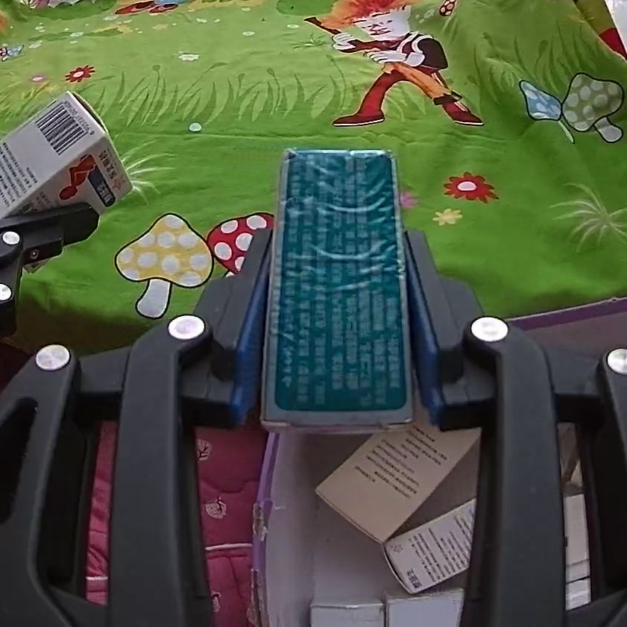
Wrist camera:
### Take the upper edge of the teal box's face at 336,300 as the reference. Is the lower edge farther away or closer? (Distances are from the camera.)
closer

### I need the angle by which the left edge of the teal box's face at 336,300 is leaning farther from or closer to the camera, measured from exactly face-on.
0 deg

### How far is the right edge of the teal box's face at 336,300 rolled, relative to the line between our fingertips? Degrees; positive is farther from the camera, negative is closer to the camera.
0

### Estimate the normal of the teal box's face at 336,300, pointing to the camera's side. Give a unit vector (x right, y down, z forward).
[-0.05, -0.32, -0.95]

